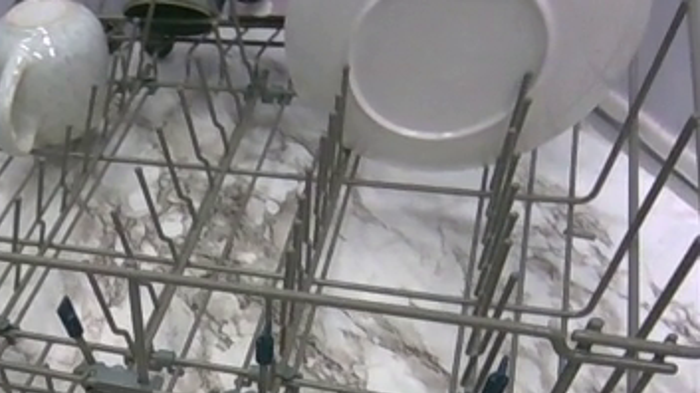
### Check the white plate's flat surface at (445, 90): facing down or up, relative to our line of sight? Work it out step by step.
Normal (right, down, forward): x=-0.16, y=0.64, z=-0.75
Result: down

